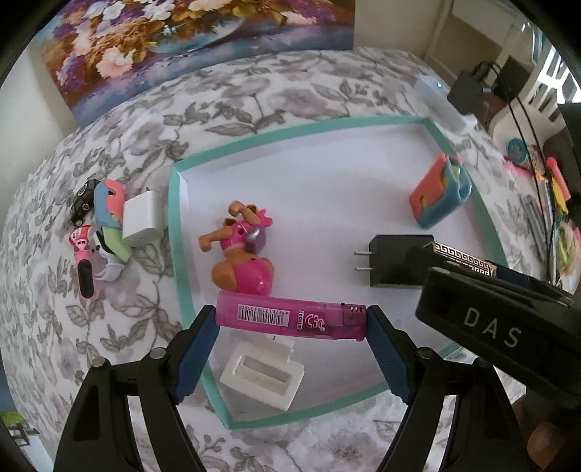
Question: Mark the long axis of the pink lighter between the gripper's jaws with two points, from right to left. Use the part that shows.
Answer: column 366, row 323 and column 215, row 308

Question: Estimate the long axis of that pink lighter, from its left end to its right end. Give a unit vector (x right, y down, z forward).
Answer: [1.00, 0.09, -0.04]

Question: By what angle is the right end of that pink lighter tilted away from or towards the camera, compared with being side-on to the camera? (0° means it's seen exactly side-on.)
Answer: 0 degrees

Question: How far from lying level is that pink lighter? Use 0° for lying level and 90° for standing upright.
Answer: 1 degree

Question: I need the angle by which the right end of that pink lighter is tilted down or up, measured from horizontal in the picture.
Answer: Down by 6 degrees

